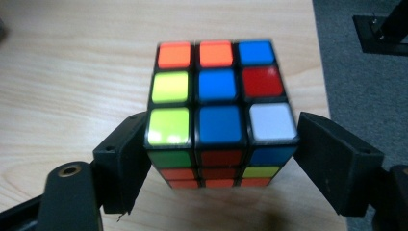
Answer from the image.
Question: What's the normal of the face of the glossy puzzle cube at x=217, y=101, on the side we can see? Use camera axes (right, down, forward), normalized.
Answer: [-0.05, -0.46, -0.89]

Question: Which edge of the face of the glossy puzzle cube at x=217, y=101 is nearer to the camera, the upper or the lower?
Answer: Lower

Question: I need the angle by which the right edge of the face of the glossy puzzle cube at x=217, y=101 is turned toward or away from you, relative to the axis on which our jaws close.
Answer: Toward by 4°

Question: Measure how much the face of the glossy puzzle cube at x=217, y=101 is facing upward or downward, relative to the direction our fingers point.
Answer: Up by 45°

